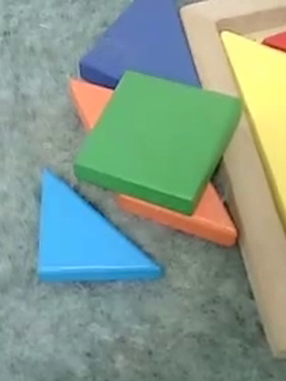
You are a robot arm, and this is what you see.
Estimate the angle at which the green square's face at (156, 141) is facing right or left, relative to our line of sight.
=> 2 degrees right
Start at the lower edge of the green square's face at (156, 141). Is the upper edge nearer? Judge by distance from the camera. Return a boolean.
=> false
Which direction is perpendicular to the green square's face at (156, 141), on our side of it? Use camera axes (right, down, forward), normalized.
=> (0.01, -0.54, -0.84)
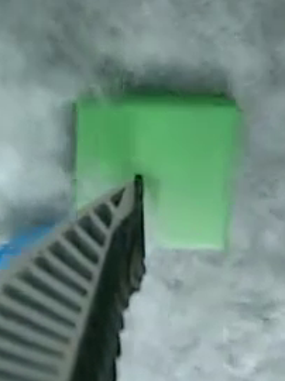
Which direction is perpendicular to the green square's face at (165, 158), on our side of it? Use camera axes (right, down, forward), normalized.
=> (0.02, 0.62, -0.78)
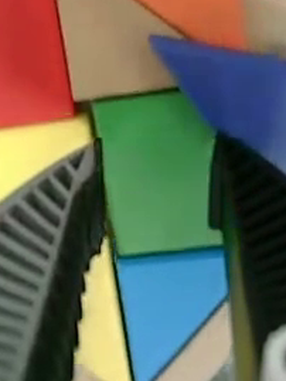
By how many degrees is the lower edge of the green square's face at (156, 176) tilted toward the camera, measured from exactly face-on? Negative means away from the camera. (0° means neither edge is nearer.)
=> -29
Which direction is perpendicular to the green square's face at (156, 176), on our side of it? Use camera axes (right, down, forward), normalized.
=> (-0.05, 0.50, -0.86)
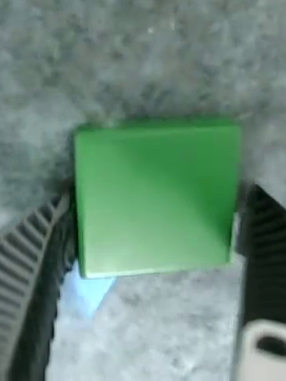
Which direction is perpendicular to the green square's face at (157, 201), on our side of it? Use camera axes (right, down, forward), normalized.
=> (0.15, 0.54, -0.83)
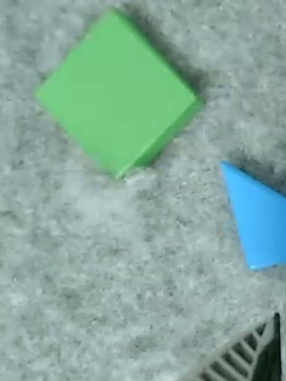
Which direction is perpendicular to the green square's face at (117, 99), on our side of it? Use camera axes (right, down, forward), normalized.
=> (-0.37, 0.10, -0.92)
